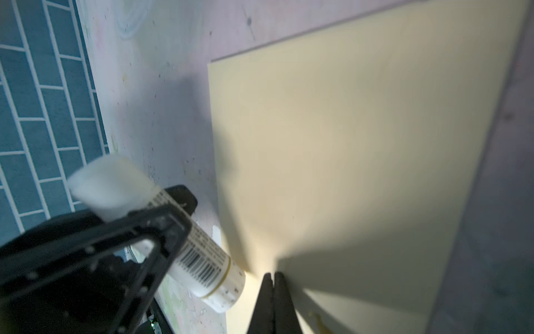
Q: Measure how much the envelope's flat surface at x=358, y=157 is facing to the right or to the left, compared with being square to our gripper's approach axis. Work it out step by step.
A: Normal (right, down, forward): [-0.69, 0.17, -0.70]
Fingers: [0.01, -0.42, 0.91]
Result: to the left by 44°
